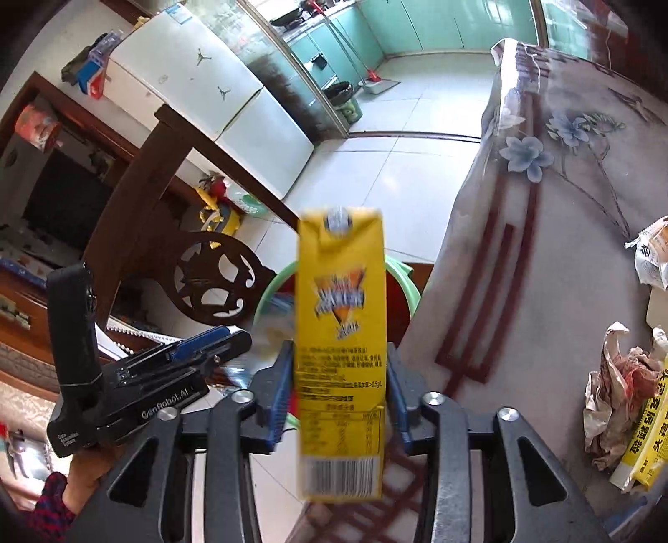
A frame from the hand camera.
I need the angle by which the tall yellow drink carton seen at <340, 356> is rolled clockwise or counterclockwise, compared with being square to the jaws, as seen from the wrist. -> clockwise by 1 degree
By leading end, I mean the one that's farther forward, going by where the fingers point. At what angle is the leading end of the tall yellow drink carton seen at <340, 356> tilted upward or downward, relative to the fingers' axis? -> upward by 65 degrees
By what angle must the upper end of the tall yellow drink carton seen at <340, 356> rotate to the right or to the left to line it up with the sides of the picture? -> turn it to the left by 1 degree
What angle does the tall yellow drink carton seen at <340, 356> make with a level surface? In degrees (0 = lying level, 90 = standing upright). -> 11 degrees
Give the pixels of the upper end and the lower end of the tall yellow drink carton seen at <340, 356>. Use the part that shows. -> <341, 208> and <337, 501>
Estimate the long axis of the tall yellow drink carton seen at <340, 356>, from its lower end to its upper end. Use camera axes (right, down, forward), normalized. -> x=0.01, y=-0.98, z=0.22
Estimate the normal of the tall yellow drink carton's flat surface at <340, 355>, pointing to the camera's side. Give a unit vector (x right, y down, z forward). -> x=-0.10, y=-0.22, z=-0.97
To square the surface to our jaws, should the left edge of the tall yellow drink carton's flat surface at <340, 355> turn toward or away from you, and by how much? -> turn it toward me by 6 degrees
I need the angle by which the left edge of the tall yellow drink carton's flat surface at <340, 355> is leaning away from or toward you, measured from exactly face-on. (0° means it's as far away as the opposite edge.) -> away from me by 4 degrees
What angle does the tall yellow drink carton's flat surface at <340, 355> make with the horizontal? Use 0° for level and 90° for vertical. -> 26 degrees
